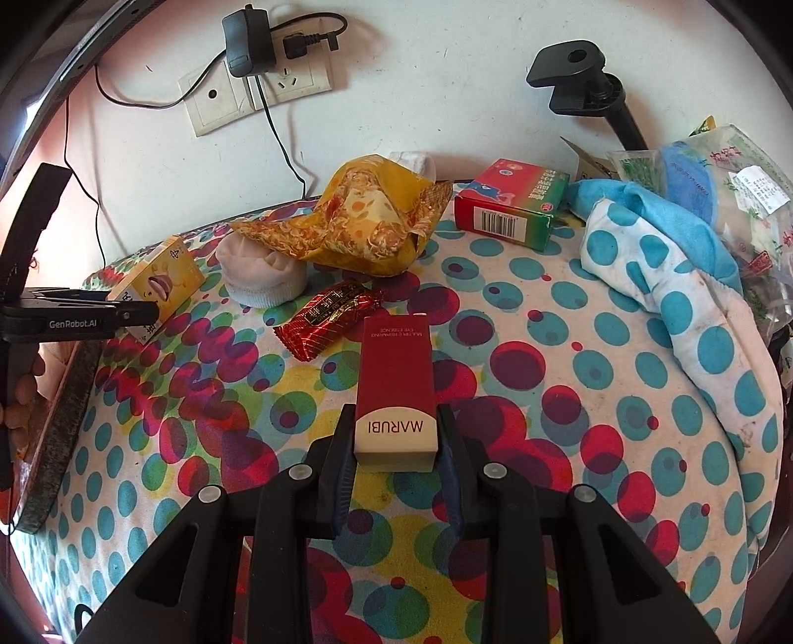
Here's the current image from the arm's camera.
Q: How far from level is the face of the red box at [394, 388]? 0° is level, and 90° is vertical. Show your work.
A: Normal (right, down, forward): [-0.02, -0.70, -0.71]
Up: [-0.12, -0.66, -0.74]
Result: 7°.
